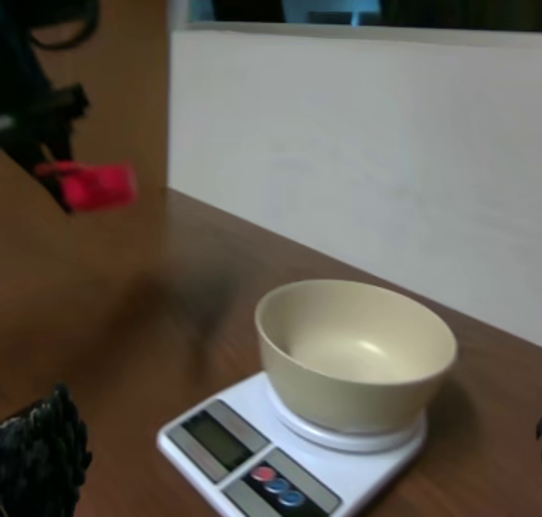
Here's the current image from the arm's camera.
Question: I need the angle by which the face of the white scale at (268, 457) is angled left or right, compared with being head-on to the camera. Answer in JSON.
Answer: {"direction": "none", "degrees": 0}

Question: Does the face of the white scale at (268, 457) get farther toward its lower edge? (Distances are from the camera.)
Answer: No.

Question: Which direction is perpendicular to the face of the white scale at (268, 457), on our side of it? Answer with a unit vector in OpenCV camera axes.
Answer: (0.01, -0.90, -0.44)

